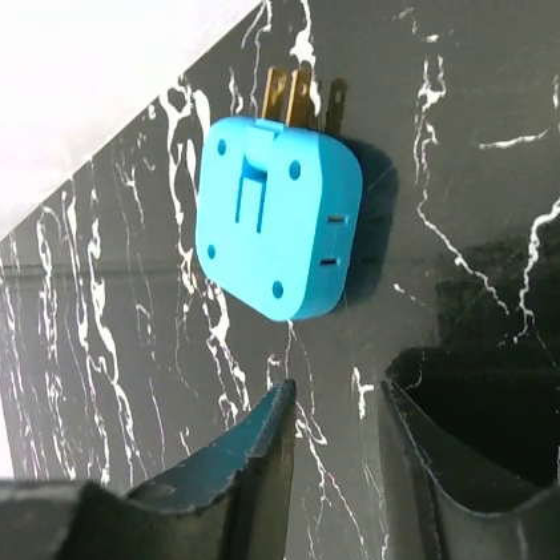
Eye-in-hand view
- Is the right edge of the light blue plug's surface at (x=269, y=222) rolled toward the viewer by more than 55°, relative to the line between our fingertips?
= No.
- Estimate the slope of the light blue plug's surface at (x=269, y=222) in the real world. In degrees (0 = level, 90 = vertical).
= 0°.
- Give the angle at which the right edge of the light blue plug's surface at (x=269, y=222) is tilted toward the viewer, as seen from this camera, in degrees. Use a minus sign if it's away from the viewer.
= 54
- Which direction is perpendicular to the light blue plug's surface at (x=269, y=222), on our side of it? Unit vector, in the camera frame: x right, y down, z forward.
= x=-0.80, y=0.07, z=-0.60
